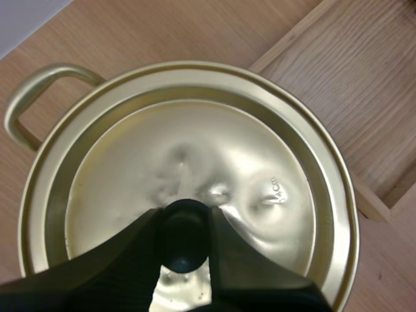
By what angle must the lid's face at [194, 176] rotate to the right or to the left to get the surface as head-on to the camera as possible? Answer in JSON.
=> {"turn": "right", "degrees": 6}
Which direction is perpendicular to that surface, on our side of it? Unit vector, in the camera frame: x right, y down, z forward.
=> x=-0.04, y=-0.03, z=-1.00
